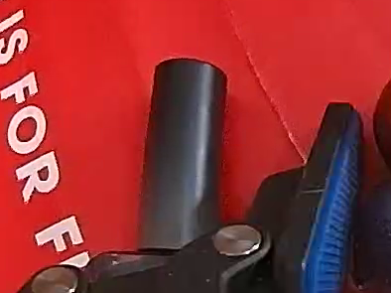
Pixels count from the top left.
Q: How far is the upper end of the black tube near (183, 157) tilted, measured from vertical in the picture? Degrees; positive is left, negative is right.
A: -6
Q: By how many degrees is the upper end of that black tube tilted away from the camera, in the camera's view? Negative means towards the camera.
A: 22
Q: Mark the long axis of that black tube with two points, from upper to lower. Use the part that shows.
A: (195, 59) and (174, 256)
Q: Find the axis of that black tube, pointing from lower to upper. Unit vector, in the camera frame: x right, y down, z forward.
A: (0.11, -0.92, 0.39)
